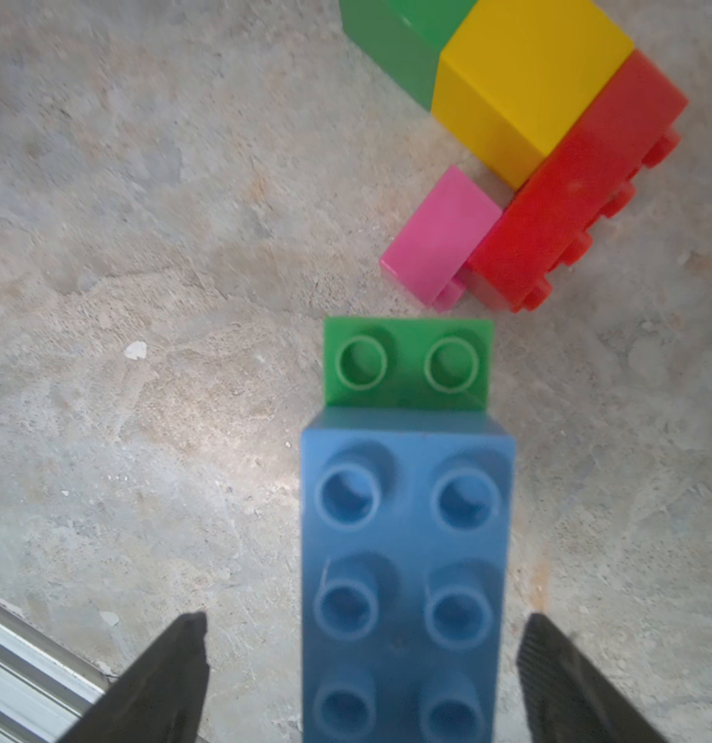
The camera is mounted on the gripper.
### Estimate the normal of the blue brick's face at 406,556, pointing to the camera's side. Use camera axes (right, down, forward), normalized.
x=-0.08, y=0.05, z=-1.00

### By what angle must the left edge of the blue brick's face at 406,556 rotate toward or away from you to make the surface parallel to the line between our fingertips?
turn it toward me by 3 deg

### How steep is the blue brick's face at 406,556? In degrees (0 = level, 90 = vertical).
3 deg

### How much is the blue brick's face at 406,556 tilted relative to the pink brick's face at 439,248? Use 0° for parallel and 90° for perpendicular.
5 deg

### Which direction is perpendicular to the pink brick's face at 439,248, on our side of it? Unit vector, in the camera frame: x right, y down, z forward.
x=-0.13, y=0.13, z=-0.98

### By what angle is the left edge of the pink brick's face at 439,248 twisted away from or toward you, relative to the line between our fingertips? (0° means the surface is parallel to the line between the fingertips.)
away from me by 7 deg

